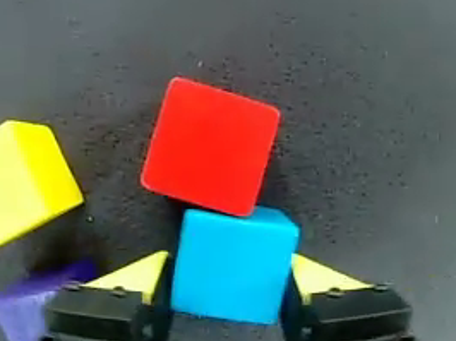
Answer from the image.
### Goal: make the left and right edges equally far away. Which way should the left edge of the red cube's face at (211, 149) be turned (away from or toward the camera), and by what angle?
turn it away from the camera by 1 degree

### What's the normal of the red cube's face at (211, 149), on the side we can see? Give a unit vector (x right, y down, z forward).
x=0.06, y=0.05, z=-1.00

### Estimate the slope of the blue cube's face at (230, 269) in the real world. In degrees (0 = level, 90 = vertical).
3 degrees

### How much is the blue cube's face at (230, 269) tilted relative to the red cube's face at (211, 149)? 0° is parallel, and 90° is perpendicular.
3 degrees

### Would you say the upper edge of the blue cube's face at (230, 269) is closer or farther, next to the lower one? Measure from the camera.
closer

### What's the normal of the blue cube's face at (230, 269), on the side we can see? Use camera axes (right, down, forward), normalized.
x=0.03, y=0.10, z=-0.99

